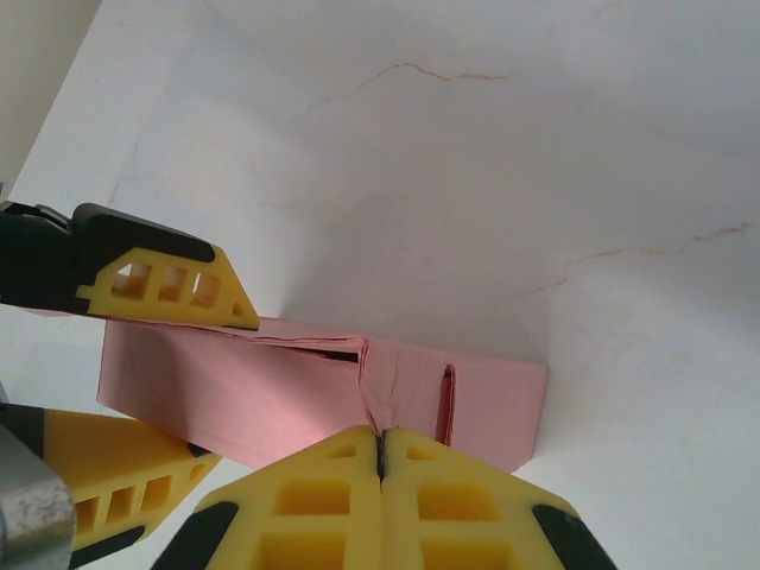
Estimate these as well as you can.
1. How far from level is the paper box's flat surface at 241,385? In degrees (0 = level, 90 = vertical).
14 degrees
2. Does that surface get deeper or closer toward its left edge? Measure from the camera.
deeper
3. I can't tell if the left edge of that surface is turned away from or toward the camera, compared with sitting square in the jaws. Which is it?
away
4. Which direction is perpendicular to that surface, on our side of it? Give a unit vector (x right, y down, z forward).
(-0.54, 0.06, -0.84)
